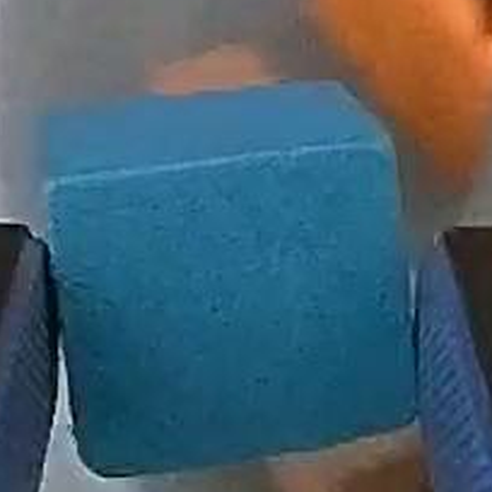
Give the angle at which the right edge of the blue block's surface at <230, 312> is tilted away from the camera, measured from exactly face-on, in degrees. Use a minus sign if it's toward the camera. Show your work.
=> Normal (right, down, forward): x=0.12, y=0.32, z=-0.94
Result: 7
